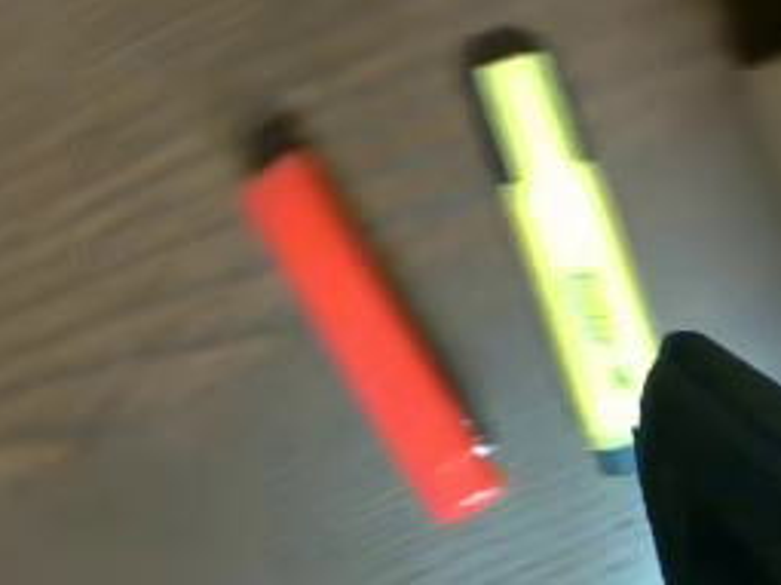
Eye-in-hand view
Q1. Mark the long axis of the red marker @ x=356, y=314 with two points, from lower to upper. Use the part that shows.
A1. x=472, y=515 and x=251, y=134

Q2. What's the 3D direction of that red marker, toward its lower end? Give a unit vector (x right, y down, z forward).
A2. x=0.51, y=0.85, z=-0.07

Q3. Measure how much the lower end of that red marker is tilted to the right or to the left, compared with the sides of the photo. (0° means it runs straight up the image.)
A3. right by 30 degrees

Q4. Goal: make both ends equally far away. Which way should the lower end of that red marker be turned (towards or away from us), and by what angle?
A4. turn it away from us by 4 degrees

